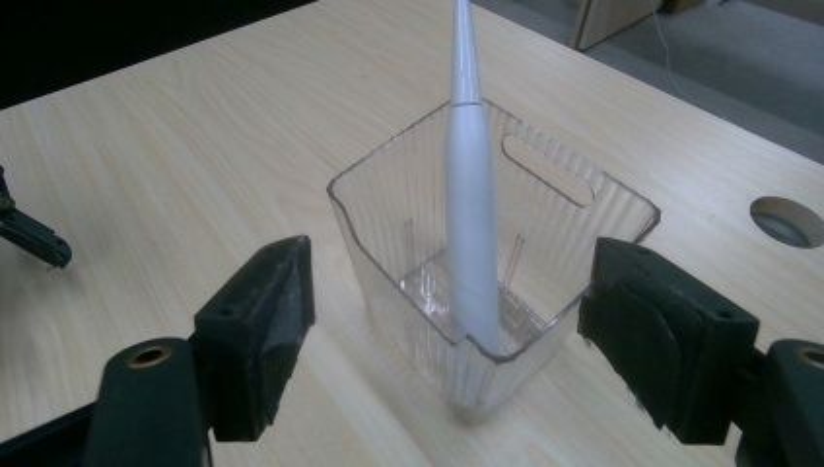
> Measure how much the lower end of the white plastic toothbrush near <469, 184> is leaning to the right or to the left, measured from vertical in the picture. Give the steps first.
Ends: lower <475, 353>; upper <462, 0>
Result: Right by 2 deg
